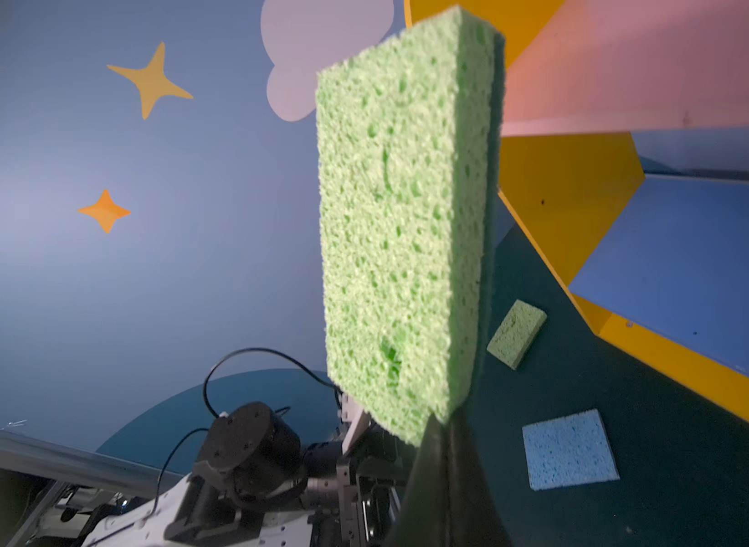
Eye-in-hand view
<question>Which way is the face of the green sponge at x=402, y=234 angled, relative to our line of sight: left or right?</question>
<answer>left</answer>
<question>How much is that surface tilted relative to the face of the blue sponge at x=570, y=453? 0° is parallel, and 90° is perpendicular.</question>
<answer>44 degrees</answer>
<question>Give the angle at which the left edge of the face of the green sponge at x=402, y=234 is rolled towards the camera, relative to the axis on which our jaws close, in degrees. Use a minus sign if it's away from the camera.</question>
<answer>-42</answer>
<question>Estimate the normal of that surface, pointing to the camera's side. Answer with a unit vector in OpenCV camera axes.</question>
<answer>[-0.80, 0.17, -0.58]</answer>
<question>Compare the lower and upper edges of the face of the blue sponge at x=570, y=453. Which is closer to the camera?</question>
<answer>lower</answer>
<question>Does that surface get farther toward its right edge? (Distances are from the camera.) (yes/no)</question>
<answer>no</answer>
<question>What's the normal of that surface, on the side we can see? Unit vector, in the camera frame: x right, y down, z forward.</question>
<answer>[-0.72, -0.56, -0.41]</answer>
